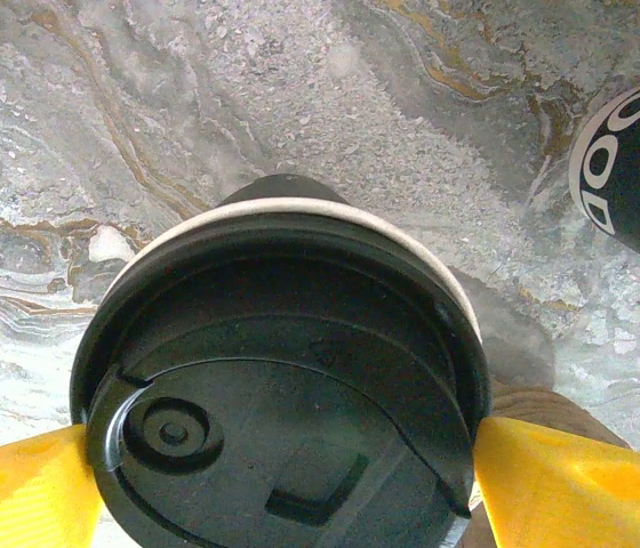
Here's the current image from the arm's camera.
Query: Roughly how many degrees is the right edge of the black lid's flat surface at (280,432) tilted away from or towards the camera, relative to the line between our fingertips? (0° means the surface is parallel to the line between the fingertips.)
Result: Towards the camera by 2 degrees
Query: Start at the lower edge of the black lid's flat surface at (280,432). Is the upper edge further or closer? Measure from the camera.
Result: Closer
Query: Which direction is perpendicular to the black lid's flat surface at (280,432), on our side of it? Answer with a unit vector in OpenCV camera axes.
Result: (0.03, 0.37, -0.93)
